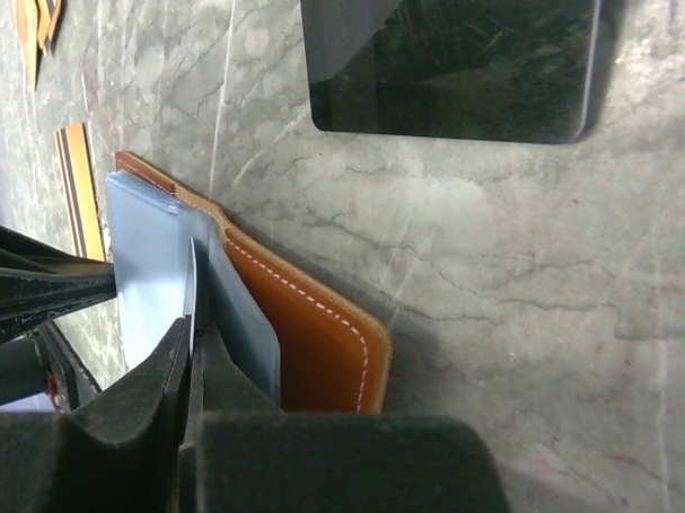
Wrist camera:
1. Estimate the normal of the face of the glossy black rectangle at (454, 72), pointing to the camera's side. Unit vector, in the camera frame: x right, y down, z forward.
x=-0.72, y=0.28, z=-0.63
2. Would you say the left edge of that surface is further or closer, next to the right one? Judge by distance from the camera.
Further
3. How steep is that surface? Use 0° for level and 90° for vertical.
5°
